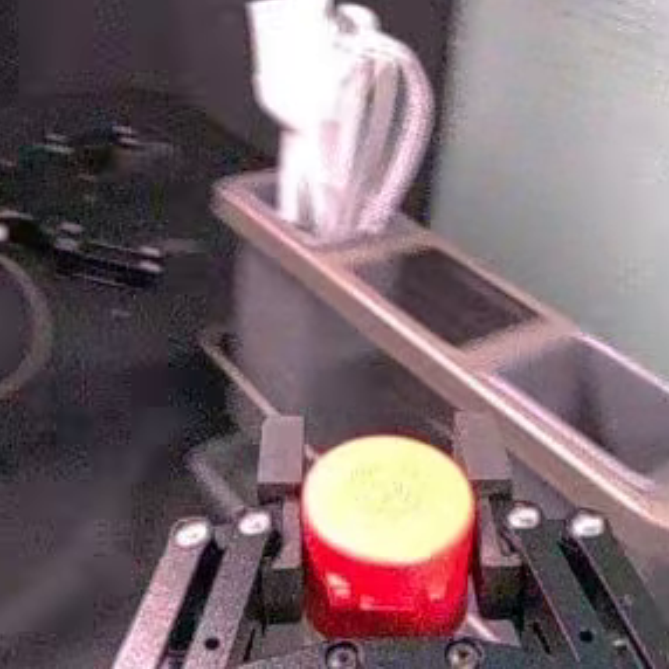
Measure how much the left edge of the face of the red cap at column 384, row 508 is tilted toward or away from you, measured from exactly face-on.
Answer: 0 deg
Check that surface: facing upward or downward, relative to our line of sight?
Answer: Up
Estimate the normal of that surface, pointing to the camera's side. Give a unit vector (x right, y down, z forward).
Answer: [-0.02, -0.84, -0.55]
